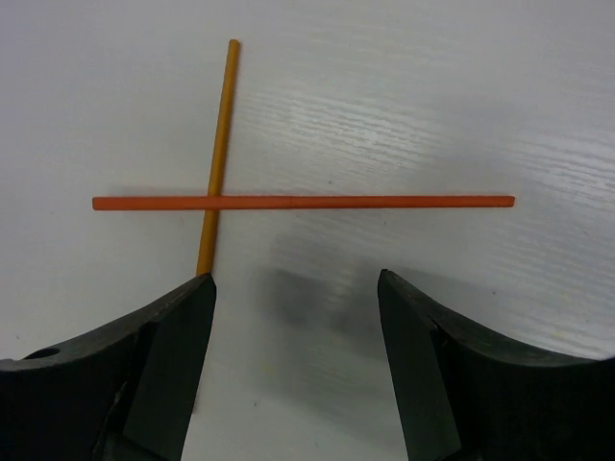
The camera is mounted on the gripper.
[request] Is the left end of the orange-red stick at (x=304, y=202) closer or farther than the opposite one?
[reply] Farther
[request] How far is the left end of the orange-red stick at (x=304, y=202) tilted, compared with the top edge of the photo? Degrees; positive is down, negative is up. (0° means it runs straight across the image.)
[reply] 0
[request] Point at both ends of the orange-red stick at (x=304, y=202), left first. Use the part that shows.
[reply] (x=92, y=204) and (x=514, y=201)
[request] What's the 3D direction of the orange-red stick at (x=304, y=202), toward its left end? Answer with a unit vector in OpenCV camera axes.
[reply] [-0.96, -0.01, 0.29]
